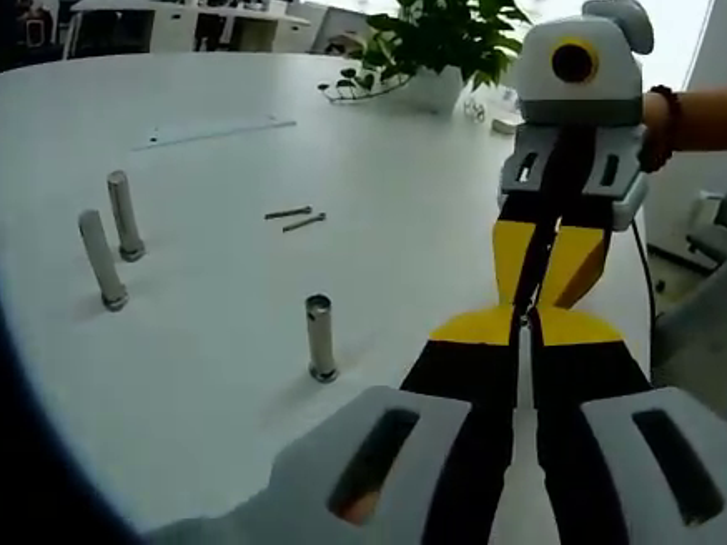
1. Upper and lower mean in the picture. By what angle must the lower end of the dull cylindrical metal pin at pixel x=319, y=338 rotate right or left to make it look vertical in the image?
Turn it 5 deg left
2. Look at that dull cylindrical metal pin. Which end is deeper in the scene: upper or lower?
Lower
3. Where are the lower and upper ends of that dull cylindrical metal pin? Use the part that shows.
x=324, y=383 and x=317, y=294
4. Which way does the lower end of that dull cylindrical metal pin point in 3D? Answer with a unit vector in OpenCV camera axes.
[-0.10, 0.77, 0.63]
